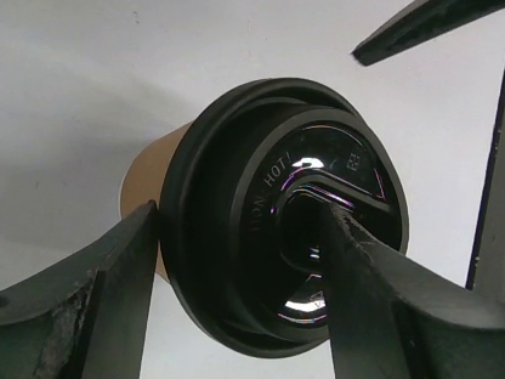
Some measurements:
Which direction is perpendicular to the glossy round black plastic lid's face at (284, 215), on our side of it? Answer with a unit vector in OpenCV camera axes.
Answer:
x=0.57, y=0.02, z=-0.82
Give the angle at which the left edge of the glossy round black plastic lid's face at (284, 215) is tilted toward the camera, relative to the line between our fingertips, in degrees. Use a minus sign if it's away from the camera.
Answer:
34
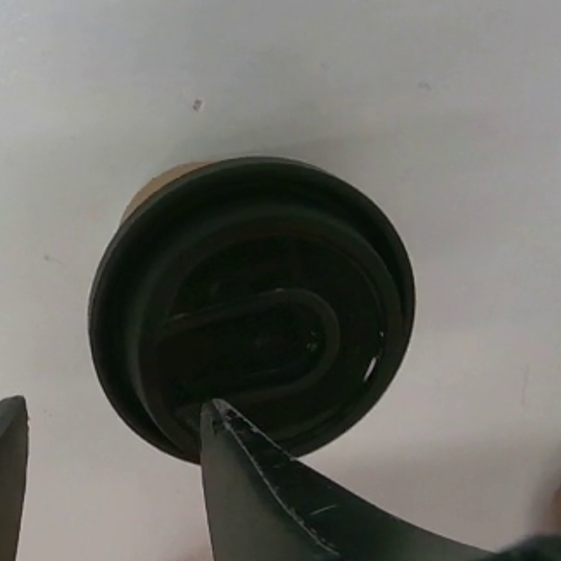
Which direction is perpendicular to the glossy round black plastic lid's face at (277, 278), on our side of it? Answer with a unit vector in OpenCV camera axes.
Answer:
x=0.24, y=0.30, z=-0.92
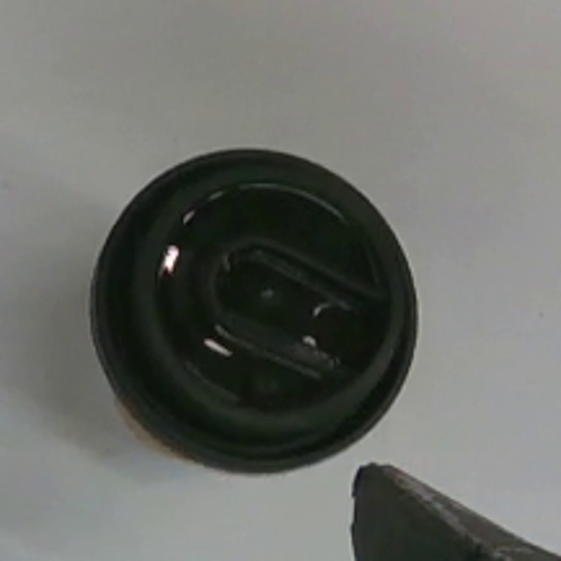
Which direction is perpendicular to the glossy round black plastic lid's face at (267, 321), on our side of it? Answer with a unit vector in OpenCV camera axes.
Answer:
x=0.29, y=-0.27, z=-0.92
